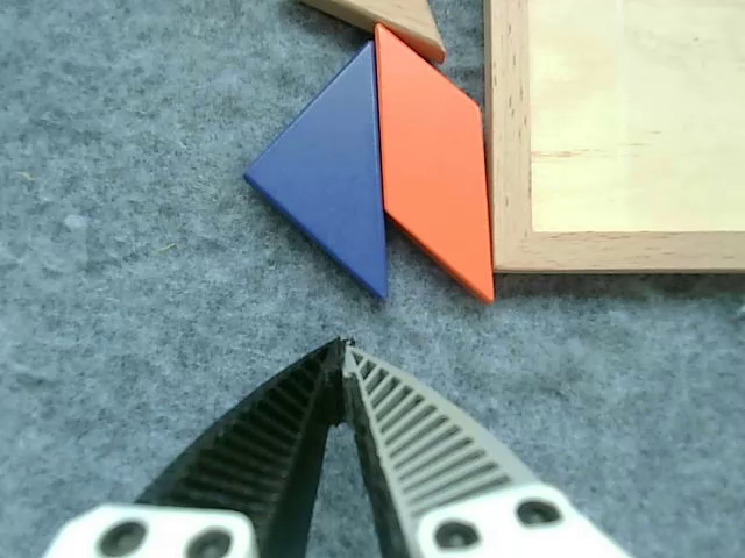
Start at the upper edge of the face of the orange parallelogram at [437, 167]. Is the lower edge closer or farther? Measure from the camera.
Closer.

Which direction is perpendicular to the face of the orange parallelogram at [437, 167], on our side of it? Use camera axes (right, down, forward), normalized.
[0.03, -0.09, -1.00]

